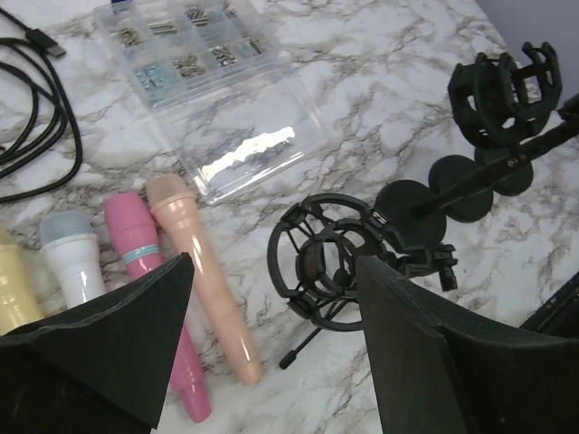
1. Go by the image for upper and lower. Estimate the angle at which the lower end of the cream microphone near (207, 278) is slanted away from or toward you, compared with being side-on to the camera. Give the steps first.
Ends: lower (254, 383); upper (162, 176)
Axis, upper to lower (right, down, forward): (0.43, 0.90, -0.10)
Result: 2° toward me.
